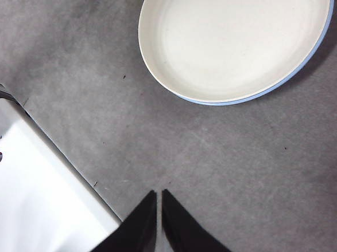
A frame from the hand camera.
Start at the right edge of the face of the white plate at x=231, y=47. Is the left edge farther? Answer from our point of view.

yes

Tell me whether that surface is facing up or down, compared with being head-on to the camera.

up

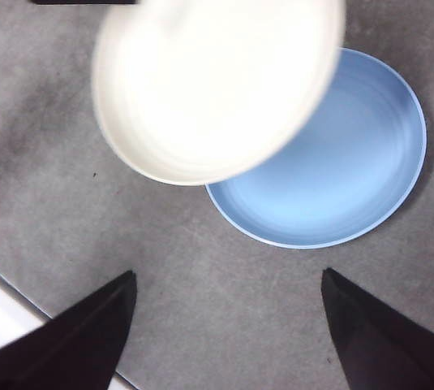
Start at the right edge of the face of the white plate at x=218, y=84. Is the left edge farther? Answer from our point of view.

yes

